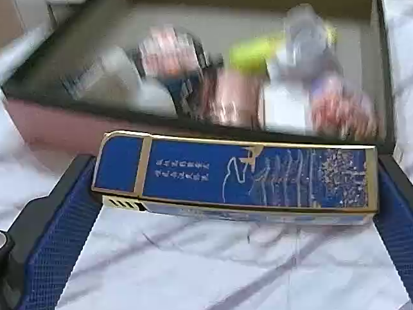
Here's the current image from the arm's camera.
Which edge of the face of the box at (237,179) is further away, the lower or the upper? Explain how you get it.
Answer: Normal (right, down, forward): x=-0.09, y=-0.31, z=-0.95
Result: The upper edge
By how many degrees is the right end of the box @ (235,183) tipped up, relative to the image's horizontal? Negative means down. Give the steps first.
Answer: Ends: right (378,187); left (93,167)
Result: -4
